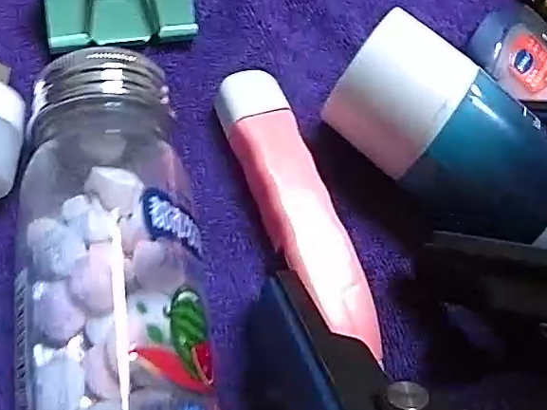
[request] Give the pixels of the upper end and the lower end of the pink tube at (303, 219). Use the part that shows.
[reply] (230, 74) and (369, 366)
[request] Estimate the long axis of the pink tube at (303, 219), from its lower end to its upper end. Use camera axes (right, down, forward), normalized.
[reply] [-0.41, -0.85, 0.34]
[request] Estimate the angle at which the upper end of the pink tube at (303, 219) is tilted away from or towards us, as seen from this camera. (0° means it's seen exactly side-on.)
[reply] Away from us by 18°
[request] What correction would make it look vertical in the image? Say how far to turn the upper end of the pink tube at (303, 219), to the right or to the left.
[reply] Turn it to the right by 25°
